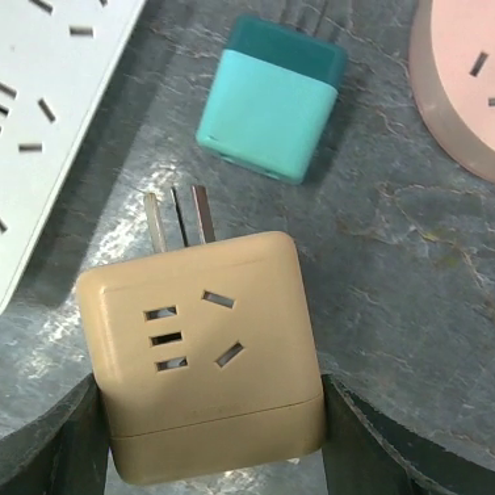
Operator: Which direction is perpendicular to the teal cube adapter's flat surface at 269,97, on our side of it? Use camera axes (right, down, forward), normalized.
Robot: (-0.06, 0.00, -1.00)
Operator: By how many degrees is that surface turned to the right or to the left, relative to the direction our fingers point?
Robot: left by 8 degrees
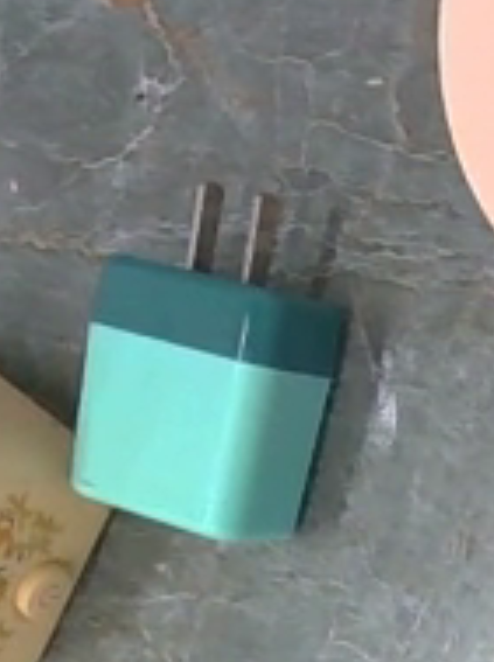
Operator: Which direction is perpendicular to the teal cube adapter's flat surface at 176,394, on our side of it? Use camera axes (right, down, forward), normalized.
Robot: (-0.54, -0.11, -0.83)
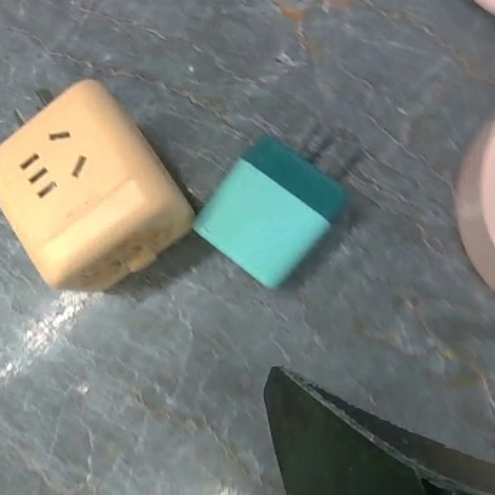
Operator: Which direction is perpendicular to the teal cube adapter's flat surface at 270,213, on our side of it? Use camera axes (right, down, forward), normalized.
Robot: (-0.07, -0.09, -0.99)
